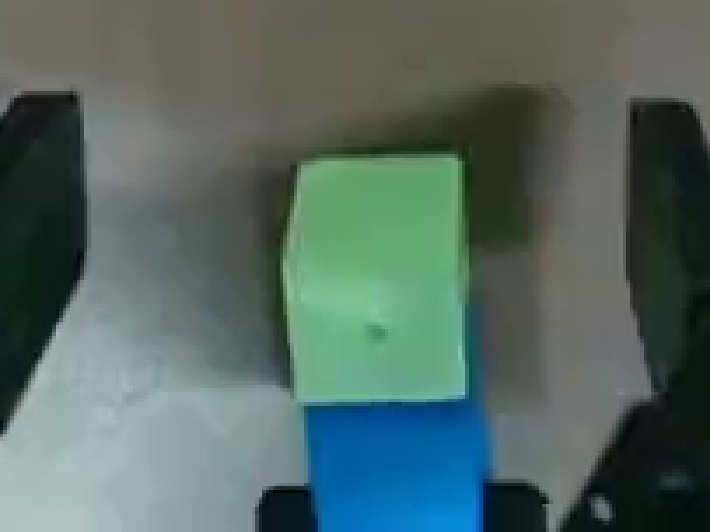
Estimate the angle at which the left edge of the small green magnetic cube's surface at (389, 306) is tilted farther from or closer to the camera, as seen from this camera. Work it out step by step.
Normal (right, down, forward): x=-0.07, y=0.58, z=-0.81
Result: farther by 3 degrees
